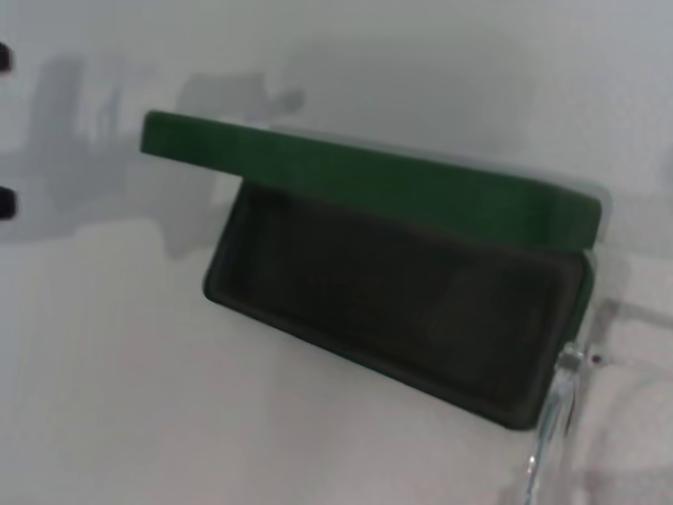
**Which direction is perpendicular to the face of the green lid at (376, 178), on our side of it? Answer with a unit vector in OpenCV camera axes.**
(-0.51, -0.14, -0.85)

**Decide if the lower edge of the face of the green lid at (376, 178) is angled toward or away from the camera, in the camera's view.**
toward

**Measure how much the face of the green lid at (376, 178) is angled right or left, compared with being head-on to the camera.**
28 deg left

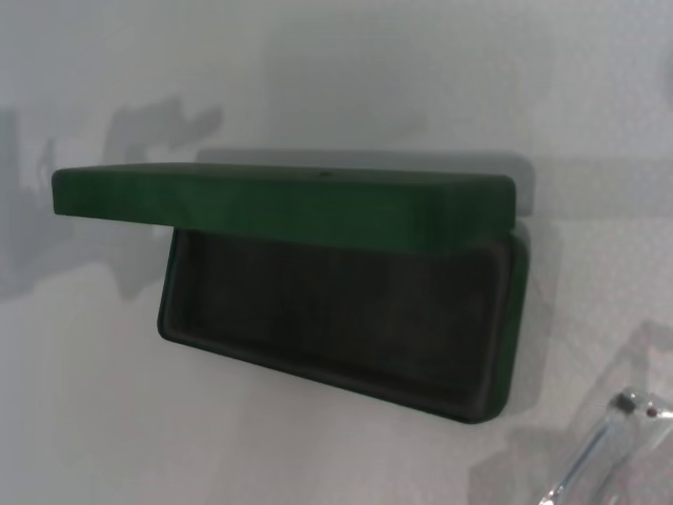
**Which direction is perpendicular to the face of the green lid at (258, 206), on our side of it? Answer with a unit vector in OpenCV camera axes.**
(-0.55, -0.03, -0.84)

